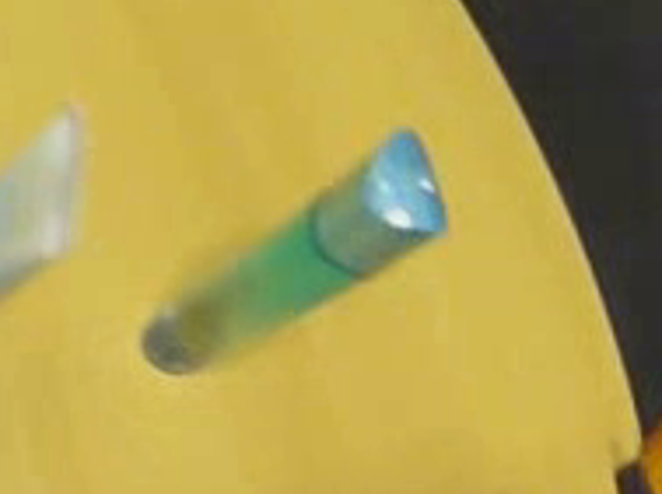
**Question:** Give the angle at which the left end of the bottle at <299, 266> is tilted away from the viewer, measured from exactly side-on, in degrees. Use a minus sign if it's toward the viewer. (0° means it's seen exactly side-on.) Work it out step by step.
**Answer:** Ends: left <148, 358>; right <441, 166>
Axis, right to left (right, down, forward): [-0.65, 0.43, 0.63]
Result: 42

